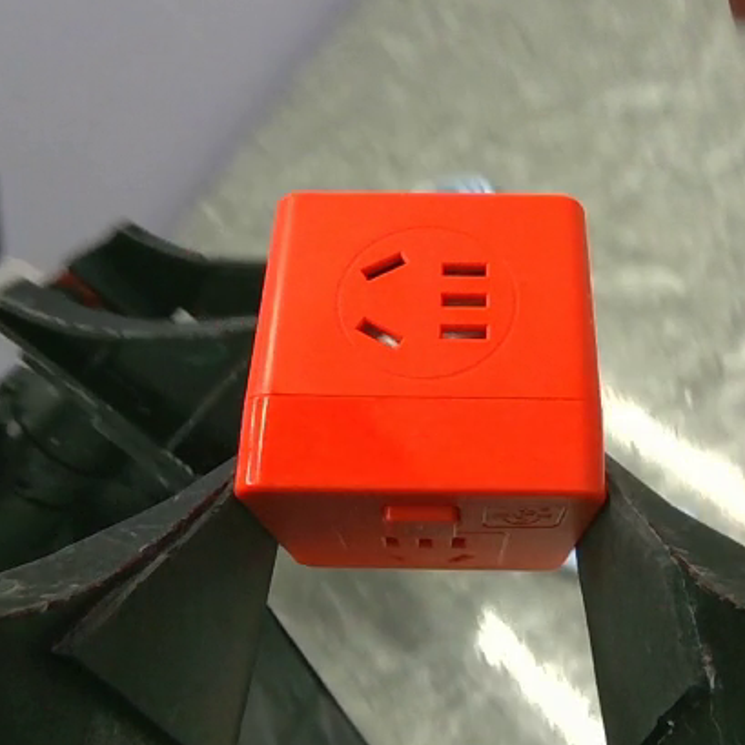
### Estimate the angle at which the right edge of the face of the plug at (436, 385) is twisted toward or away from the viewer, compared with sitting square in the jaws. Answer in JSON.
{"direction": "away", "degrees": 1}

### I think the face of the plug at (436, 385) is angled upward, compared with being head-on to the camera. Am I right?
Yes

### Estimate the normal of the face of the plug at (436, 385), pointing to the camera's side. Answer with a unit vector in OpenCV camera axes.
x=-0.09, y=-0.42, z=-0.90

